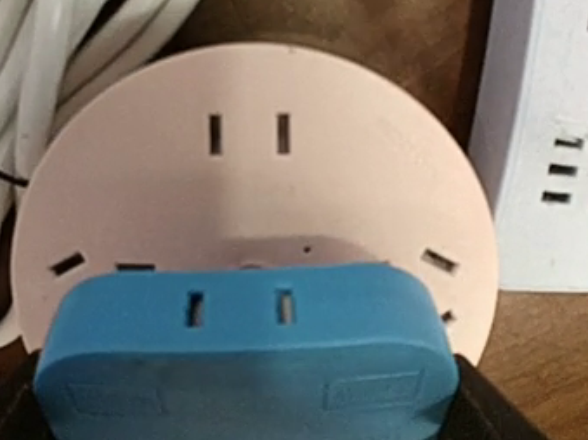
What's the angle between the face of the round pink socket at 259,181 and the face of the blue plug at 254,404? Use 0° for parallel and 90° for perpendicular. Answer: 18°
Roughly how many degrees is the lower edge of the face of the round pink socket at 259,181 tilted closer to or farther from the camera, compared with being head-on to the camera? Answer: farther by 10°
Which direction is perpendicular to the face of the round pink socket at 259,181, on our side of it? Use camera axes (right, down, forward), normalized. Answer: (0.05, 0.24, -0.97)
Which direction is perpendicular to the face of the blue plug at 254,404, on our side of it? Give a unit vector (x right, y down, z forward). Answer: (0.10, 0.53, -0.84)
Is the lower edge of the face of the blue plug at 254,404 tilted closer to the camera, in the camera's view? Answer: no
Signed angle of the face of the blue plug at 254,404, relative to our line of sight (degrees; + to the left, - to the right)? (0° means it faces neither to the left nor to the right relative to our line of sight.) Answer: -3
